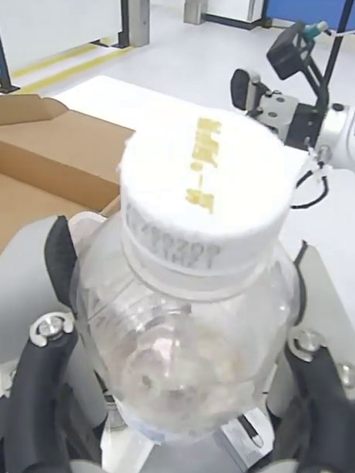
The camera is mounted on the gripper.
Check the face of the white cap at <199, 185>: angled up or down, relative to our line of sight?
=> Up.
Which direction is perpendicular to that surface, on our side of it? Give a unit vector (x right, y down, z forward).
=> (0.03, -0.51, -0.86)
